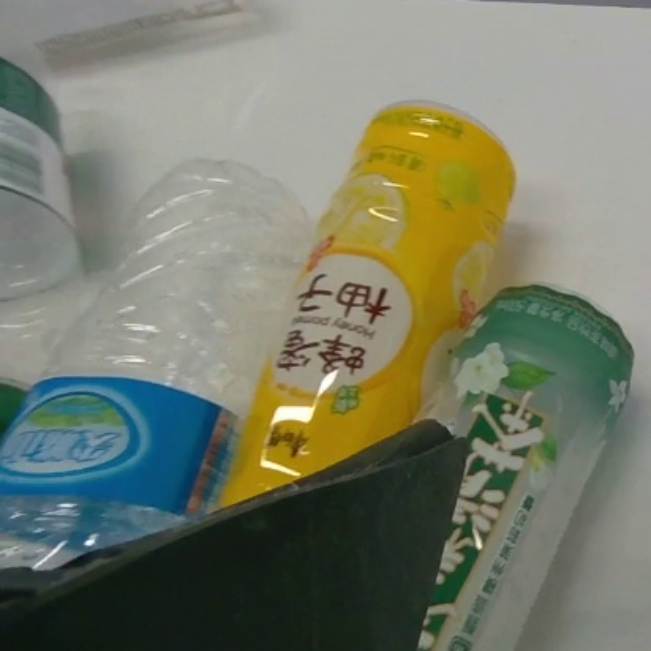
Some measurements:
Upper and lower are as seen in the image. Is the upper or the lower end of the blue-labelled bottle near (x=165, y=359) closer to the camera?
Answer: lower
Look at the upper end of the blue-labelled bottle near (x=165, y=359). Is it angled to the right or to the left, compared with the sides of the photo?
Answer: right
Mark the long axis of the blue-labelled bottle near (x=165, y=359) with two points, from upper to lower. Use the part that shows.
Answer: (x=251, y=170) and (x=67, y=575)
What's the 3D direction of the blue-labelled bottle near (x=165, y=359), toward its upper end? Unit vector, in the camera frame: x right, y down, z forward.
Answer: [0.17, -0.72, 0.67]
